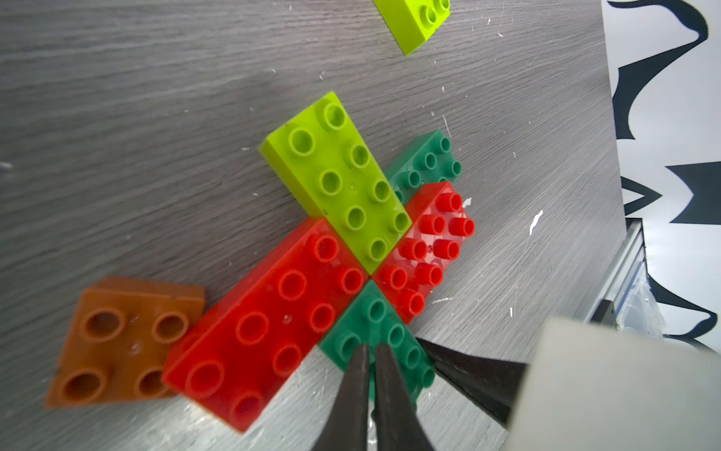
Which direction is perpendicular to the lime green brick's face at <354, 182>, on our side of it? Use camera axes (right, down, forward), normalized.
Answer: x=0.47, y=0.08, z=-0.88
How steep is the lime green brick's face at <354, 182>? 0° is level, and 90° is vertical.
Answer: 4 degrees.
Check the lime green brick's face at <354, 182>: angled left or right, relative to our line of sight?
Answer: Right.
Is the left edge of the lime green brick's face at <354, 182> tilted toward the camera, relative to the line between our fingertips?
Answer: Yes.
